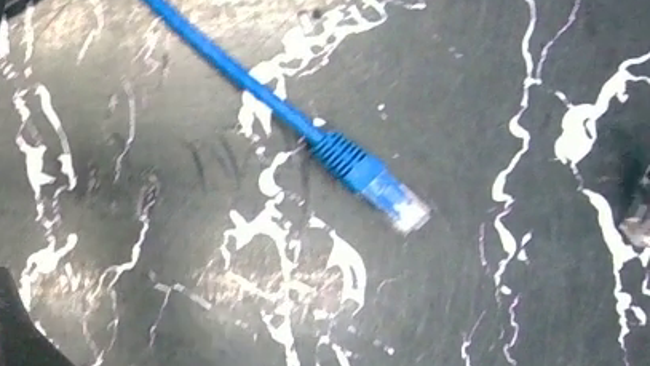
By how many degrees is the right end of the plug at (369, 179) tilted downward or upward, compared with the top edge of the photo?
39° down
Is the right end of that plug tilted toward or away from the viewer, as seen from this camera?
away
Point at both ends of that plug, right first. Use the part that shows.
(423, 223) and (318, 138)
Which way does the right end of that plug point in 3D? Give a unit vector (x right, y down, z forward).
(0.73, 0.67, 0.13)
